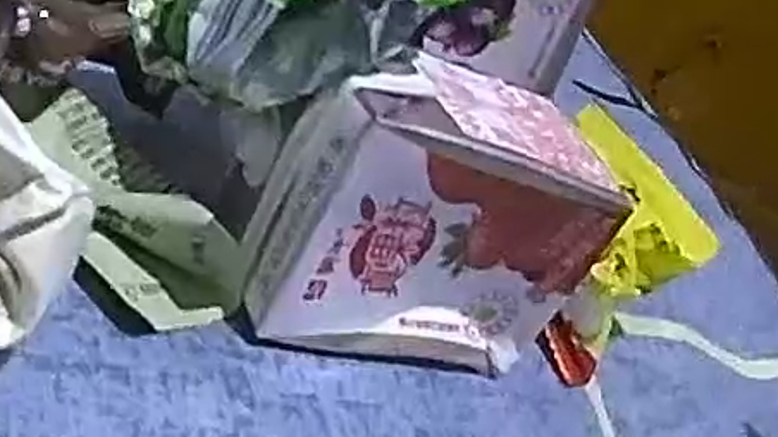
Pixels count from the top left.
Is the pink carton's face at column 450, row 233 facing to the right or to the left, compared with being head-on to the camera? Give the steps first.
Normal (right, down, forward): (0.35, 0.68, -0.65)
Result: Right
